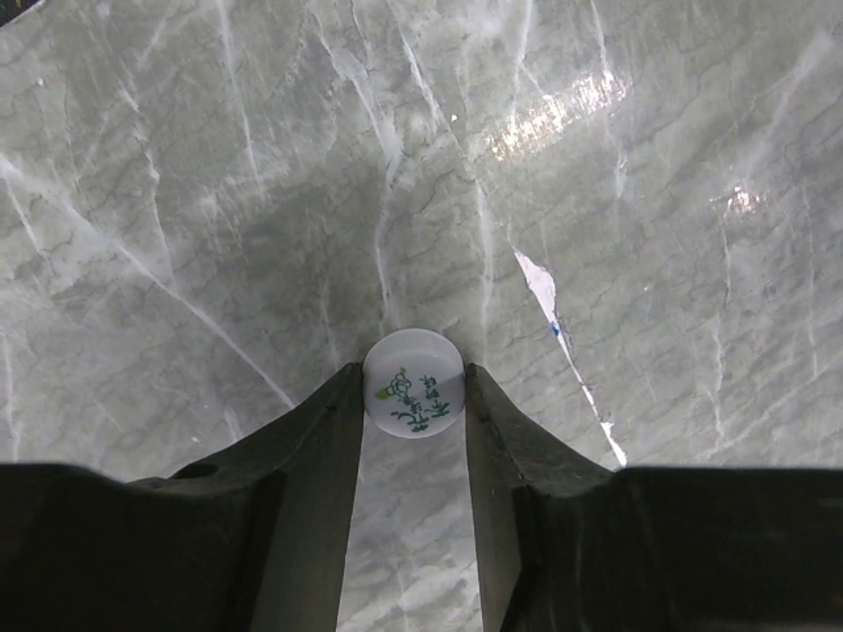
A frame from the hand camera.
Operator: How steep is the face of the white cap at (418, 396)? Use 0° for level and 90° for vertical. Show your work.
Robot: Normal (right, down, forward): x=0.02, y=0.34, z=-0.94
Up: x=0.04, y=0.42, z=-0.91
Result: 5 degrees.
